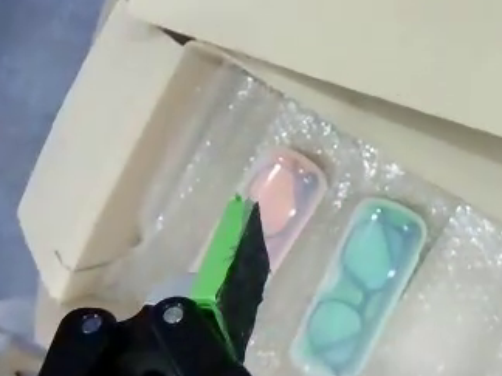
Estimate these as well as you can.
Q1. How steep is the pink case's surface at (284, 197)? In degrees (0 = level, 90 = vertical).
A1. 2°

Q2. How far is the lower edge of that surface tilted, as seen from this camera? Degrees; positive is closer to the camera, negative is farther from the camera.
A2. -6

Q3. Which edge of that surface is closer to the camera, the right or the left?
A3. the right edge

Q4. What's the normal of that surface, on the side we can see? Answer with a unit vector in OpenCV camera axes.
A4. x=-0.34, y=0.08, z=-0.94

